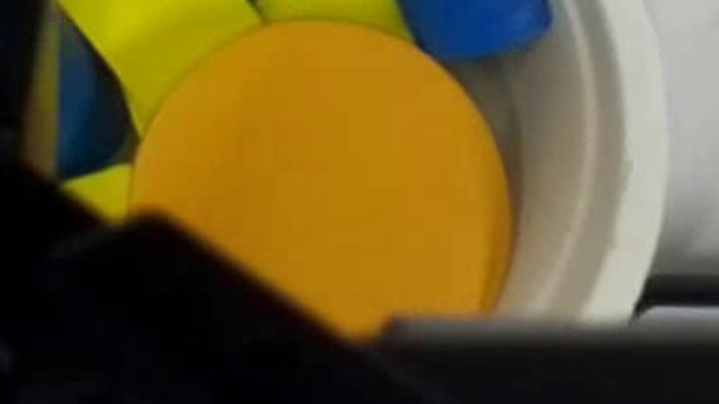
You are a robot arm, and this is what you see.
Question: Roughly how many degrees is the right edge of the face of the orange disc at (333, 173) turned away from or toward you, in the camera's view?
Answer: 4 degrees away

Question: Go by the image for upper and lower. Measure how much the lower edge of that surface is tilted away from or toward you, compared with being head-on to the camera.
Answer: 2 degrees away

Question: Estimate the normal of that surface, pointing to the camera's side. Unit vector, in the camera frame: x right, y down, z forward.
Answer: x=0.08, y=0.06, z=-0.99

